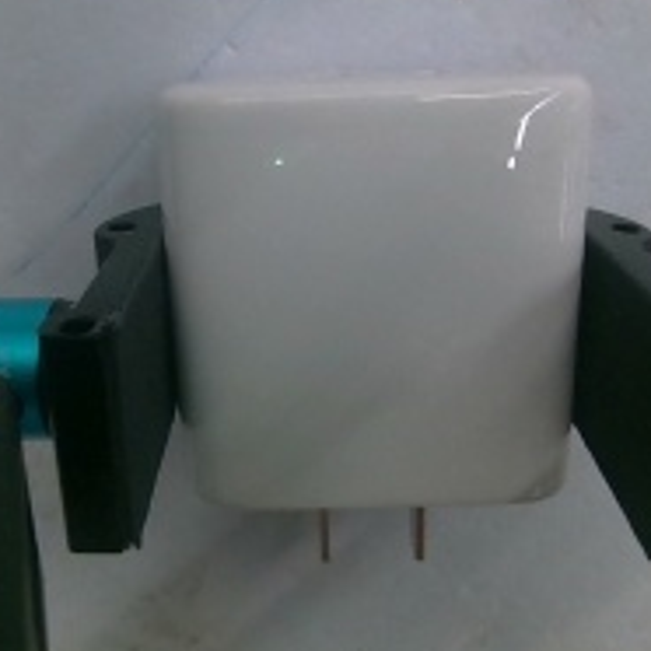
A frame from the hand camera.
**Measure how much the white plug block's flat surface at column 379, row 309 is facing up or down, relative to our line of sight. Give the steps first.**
Normal (right, down, forward): [0.00, 0.35, -0.94]
Result: down by 19°

